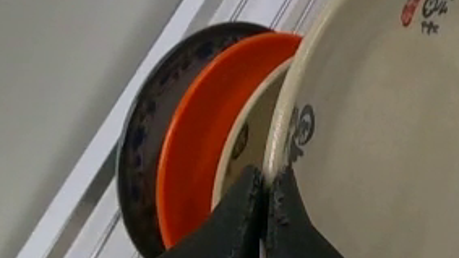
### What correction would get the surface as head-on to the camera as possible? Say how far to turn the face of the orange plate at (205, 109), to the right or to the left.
turn it 31 degrees left

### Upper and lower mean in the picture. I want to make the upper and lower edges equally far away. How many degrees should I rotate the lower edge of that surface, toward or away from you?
turn it 1 degree toward me

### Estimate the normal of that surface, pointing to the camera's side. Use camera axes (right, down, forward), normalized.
x=0.55, y=0.04, z=-0.83

